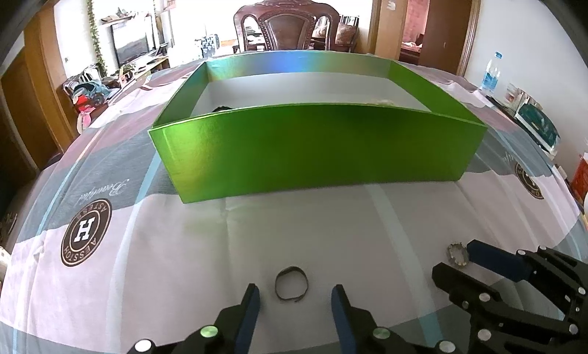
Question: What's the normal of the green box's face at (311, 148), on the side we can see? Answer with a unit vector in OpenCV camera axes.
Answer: x=0.15, y=0.67, z=-0.73

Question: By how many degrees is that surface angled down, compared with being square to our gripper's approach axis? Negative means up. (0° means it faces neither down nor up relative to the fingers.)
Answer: 41

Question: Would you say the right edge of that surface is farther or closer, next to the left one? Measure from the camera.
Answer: farther

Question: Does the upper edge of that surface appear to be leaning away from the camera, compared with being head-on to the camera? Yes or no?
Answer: no

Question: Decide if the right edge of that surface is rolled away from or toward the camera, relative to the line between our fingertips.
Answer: away

